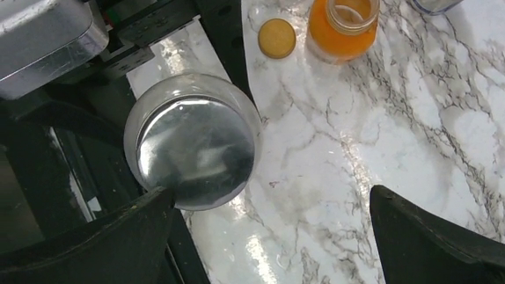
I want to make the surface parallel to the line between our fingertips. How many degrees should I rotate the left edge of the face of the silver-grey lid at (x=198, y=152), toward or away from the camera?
Turn it 14° away from the camera
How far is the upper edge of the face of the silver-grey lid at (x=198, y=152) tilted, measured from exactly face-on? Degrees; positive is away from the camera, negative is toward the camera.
-11
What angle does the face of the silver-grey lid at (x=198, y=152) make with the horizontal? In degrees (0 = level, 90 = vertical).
16°
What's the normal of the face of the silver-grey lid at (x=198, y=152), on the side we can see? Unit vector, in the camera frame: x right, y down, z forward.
x=0.16, y=0.17, z=-0.97
